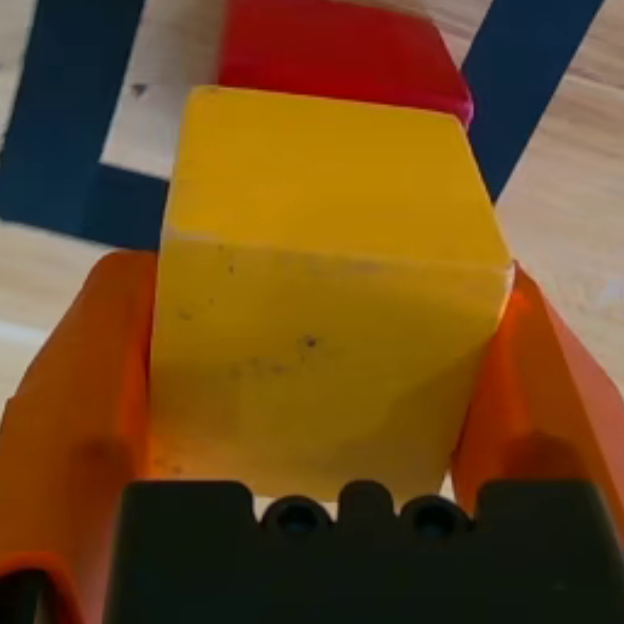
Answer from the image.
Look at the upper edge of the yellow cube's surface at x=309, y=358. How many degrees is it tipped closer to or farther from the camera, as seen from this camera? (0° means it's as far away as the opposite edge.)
Closer by 40 deg.
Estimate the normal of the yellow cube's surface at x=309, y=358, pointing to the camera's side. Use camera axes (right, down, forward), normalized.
x=0.03, y=0.61, z=-0.79
